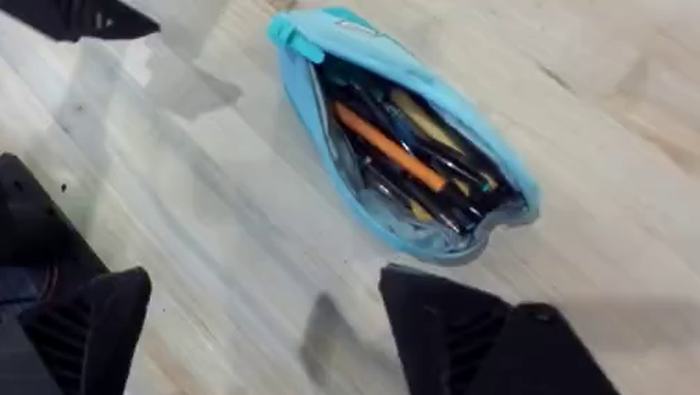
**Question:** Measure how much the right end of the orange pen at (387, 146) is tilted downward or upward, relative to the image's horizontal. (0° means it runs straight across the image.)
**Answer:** 37 deg down

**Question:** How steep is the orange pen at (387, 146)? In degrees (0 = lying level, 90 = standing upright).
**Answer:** 4 deg

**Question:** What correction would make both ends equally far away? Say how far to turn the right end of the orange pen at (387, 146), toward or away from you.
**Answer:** Turn it 18 deg away from me

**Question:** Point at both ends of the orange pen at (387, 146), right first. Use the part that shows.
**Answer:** (443, 188) and (332, 105)

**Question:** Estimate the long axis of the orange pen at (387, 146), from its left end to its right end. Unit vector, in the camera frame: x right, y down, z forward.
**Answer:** (0.73, 0.61, -0.30)

